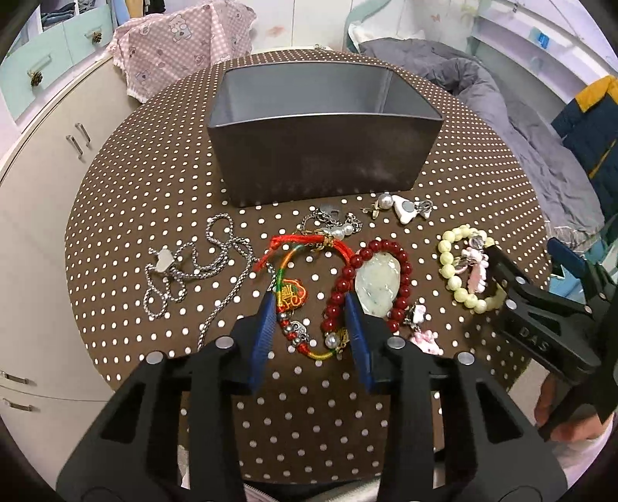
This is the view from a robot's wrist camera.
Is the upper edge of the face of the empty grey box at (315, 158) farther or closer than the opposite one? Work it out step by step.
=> Normal (right, down, forward): [0.17, 0.88, -0.44]
Result: closer
